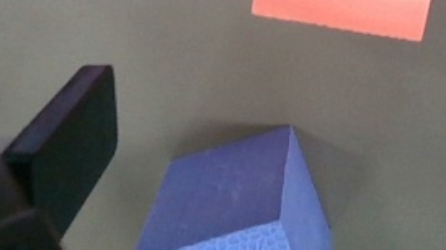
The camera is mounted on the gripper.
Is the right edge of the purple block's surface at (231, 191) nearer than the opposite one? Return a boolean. true
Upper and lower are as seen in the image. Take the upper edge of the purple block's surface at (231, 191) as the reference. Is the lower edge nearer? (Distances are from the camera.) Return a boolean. true
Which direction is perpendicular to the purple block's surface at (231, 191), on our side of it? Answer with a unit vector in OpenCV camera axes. [-0.37, -0.79, -0.48]
